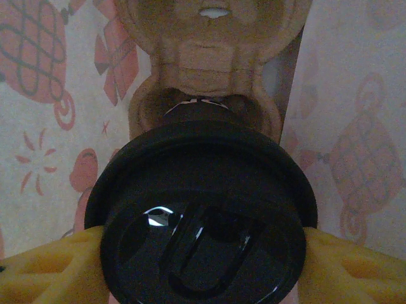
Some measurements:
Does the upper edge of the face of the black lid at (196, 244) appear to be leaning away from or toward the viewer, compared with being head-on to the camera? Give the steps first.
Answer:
Normal (right, down, forward): [0.03, 0.42, -0.91]
Result: toward
